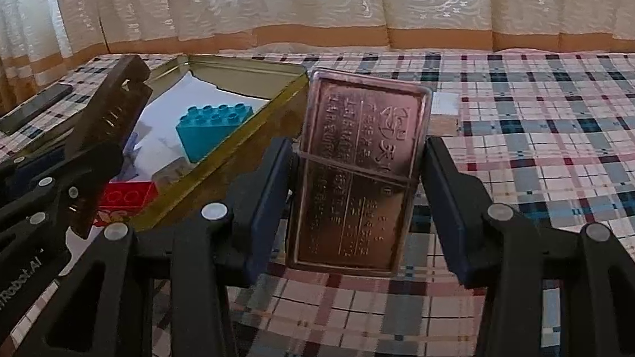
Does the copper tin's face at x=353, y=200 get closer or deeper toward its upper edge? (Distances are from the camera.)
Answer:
closer
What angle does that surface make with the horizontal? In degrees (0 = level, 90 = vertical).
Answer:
61 deg
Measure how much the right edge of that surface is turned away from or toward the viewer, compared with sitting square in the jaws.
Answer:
3 deg away
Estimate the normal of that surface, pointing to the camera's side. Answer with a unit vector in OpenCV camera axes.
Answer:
(-0.06, 0.22, -0.97)
